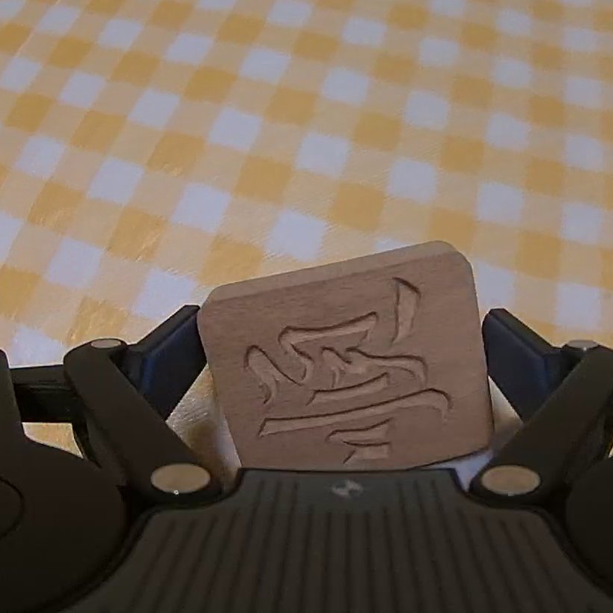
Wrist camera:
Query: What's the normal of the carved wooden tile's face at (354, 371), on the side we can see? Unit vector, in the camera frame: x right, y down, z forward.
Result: x=-0.05, y=0.23, z=-0.97
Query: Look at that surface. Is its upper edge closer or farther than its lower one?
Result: Closer.
